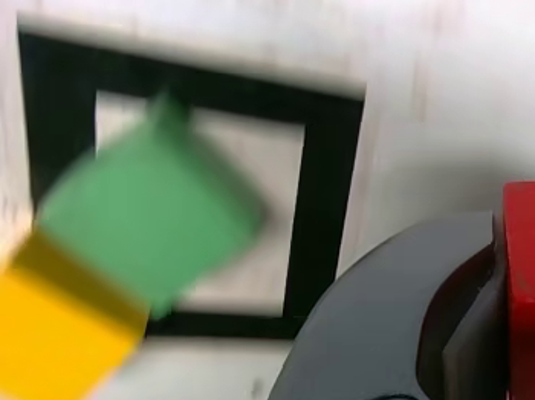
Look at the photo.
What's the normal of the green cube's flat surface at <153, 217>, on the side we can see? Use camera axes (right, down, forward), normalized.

x=-0.01, y=0.33, z=-0.94

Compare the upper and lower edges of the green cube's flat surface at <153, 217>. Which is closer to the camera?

the upper edge

